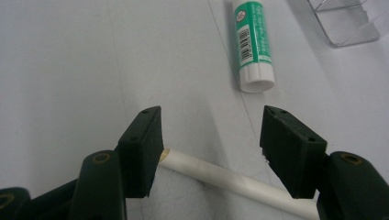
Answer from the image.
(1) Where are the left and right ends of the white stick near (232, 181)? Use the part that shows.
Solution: (162, 155) and (319, 214)
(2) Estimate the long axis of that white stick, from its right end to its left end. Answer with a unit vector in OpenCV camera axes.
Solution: x=-0.94, y=-0.35, z=-0.01
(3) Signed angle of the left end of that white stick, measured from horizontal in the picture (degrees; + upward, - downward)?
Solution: 20
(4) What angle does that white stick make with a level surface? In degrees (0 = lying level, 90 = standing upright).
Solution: 1 deg.
